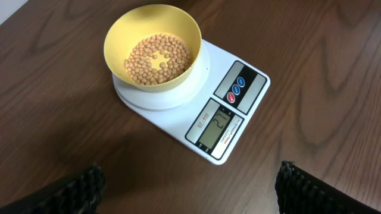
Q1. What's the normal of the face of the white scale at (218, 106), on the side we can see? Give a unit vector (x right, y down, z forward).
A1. x=0.03, y=-0.30, z=-0.95

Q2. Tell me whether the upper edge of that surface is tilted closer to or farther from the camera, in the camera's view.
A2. Farther from the camera

